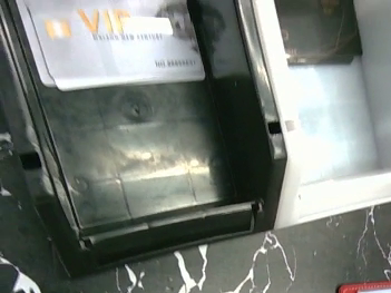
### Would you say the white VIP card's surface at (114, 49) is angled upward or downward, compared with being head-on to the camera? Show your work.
Normal (right, down, forward): [0.18, -0.15, -0.97]
Result: Up.

